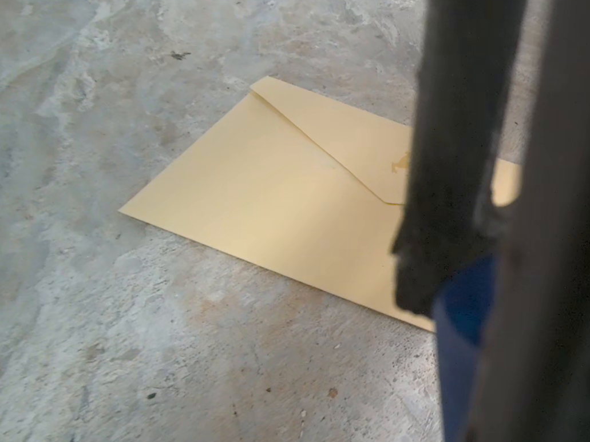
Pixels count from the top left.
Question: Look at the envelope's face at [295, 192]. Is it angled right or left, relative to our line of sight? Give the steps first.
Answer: Normal (right, down, forward): (-0.28, -0.59, -0.76)
Result: Left

